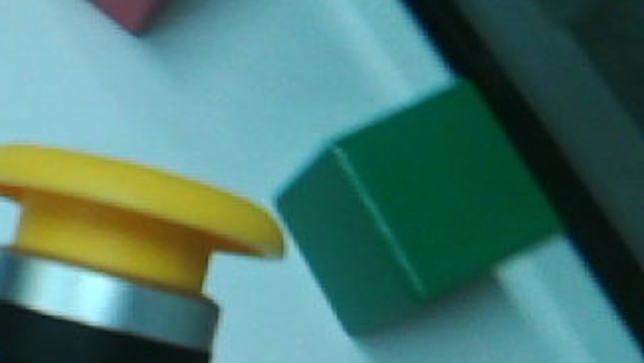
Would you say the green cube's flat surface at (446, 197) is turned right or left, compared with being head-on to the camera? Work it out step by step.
Normal (right, down, forward): (0.32, -0.33, -0.89)
Result: Right
